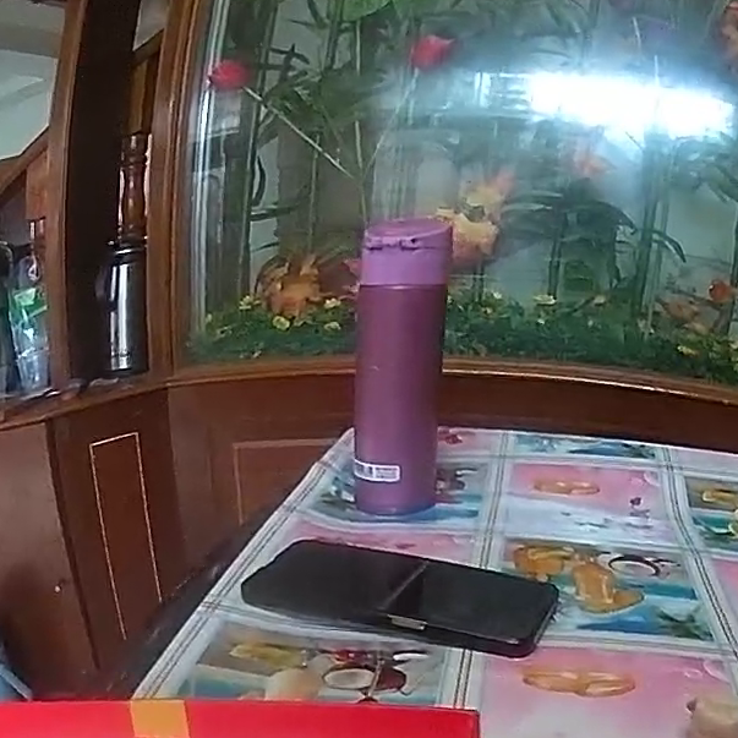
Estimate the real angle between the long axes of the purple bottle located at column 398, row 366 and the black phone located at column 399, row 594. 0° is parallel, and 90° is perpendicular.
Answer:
86 degrees.
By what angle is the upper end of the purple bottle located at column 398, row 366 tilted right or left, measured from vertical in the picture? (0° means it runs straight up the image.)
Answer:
Right by 2 degrees.
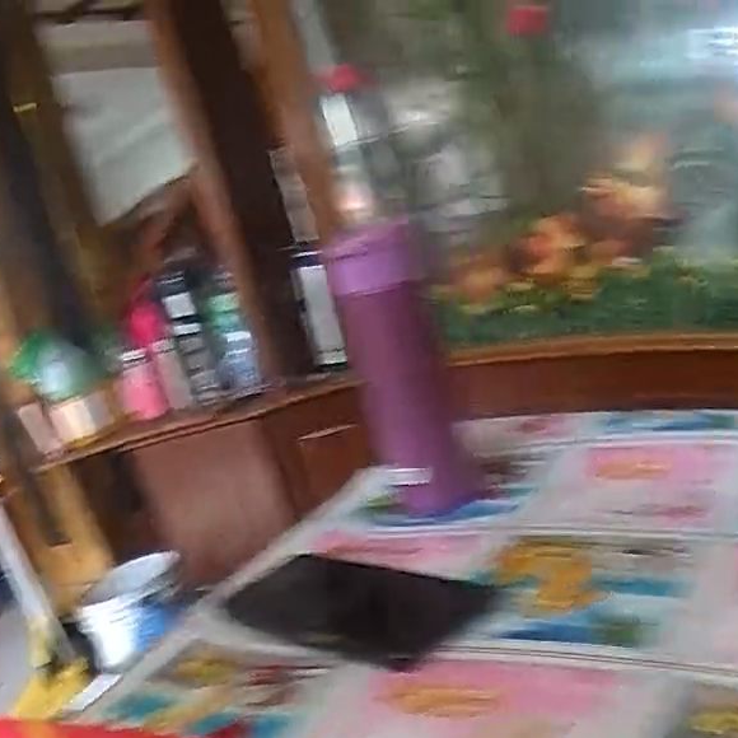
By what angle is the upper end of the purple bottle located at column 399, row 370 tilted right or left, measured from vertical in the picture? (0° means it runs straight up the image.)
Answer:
Left by 15 degrees.
